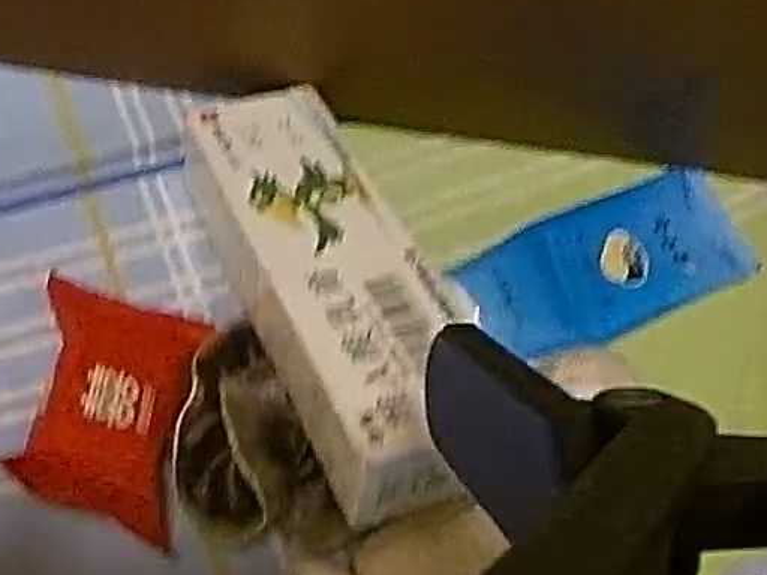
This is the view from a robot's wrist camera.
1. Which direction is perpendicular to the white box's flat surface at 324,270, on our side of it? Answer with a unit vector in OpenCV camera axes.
x=0.11, y=-0.71, z=-0.70
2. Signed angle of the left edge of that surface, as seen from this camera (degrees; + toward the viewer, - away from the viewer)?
6
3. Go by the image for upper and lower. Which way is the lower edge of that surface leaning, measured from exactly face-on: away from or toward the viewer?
Toward
